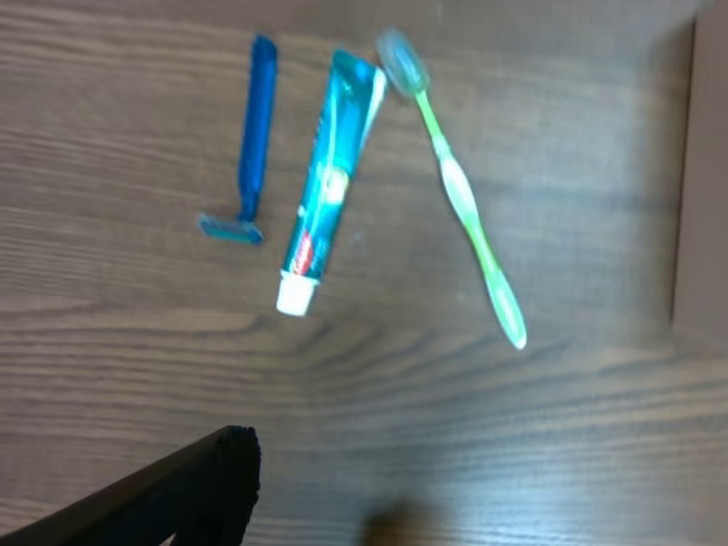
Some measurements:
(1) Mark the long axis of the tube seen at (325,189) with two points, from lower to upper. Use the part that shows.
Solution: (290,315) and (362,58)
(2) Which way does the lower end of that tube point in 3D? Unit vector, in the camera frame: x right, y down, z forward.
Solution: x=-0.26, y=0.96, z=0.07
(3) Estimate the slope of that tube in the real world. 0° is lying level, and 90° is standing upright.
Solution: 2 degrees.
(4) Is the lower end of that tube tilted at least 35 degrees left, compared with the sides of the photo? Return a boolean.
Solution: False
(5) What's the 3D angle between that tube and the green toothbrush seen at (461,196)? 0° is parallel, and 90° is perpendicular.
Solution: 38 degrees.
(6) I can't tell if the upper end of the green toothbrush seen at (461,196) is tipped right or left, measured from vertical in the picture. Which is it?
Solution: Left.
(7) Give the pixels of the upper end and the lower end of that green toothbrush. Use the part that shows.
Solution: (392,28) and (523,348)
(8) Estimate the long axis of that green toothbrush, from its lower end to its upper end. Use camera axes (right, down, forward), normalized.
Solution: x=-0.39, y=-0.92, z=0.03
